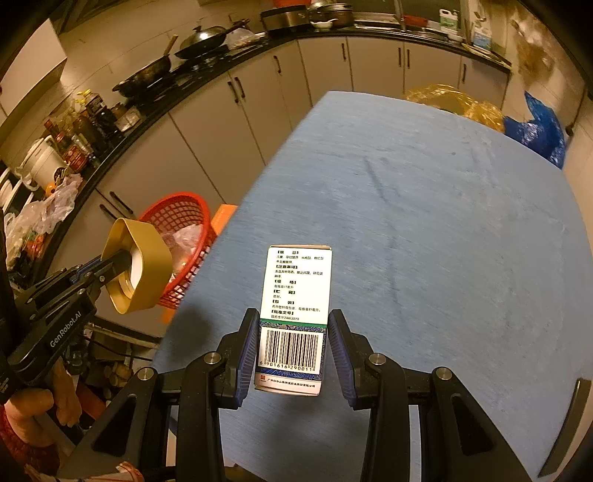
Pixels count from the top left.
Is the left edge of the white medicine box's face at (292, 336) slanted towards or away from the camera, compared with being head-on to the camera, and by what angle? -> 9 degrees away from the camera
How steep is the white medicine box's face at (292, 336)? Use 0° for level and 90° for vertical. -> 11 degrees
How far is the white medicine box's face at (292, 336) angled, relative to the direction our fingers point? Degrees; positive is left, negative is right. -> 11
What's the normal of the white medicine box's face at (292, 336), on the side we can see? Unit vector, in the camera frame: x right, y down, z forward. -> x=-0.13, y=-0.36, z=-0.92
